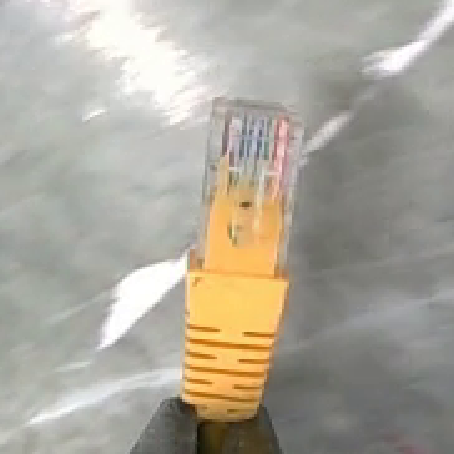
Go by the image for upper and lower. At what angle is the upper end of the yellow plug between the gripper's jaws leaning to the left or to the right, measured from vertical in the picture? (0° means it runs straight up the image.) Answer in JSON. {"direction": "right", "degrees": 7}
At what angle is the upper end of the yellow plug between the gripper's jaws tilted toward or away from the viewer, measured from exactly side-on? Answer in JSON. {"direction": "toward", "degrees": 20}
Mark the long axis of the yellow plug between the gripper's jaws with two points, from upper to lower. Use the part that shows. [260, 104] and [220, 422]
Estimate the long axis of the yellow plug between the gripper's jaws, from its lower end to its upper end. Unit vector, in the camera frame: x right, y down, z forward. [0.11, -0.95, -0.30]
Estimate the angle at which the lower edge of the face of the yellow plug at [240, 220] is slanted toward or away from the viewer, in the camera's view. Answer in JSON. {"direction": "away", "degrees": 14}
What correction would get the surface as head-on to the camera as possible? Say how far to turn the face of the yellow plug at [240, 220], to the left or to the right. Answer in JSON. {"turn": "right", "degrees": 1}
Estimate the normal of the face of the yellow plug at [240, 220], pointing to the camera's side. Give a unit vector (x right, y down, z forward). [-0.04, 0.25, -0.97]
